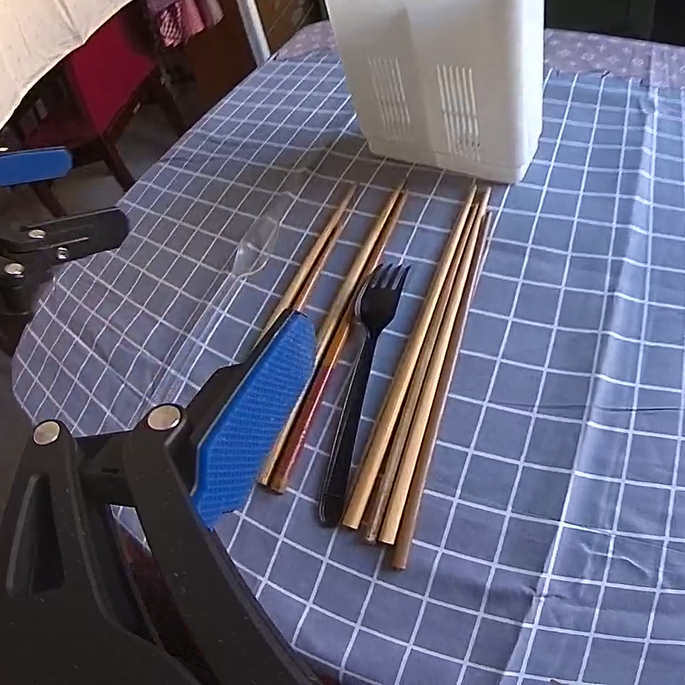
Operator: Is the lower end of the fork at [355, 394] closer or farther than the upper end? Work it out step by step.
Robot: Ends: lower [326, 526]; upper [389, 260]
Axis, upper to lower (right, down, forward): (-0.27, 0.90, -0.33)
Result: closer
